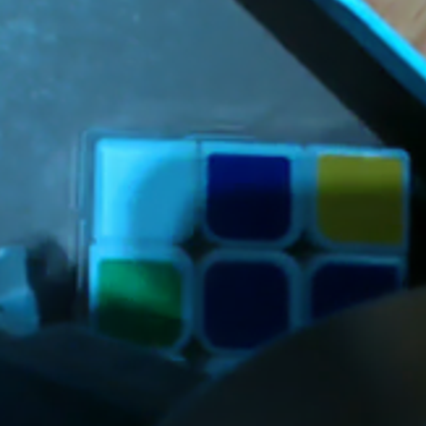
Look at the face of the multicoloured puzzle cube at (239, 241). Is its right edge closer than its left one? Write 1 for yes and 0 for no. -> 0
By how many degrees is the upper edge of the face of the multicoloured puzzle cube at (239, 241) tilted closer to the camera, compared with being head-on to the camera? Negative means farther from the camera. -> 9
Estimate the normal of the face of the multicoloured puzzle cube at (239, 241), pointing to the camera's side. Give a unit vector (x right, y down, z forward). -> x=0.18, y=0.14, z=-0.97
